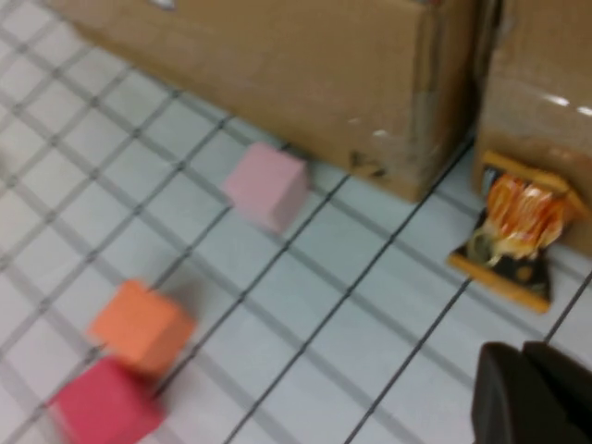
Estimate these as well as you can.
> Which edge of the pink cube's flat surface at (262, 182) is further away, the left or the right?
left
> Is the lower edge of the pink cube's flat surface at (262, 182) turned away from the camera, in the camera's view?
no
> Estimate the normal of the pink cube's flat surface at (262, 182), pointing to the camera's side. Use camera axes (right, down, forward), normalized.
x=-0.16, y=-0.43, z=-0.89
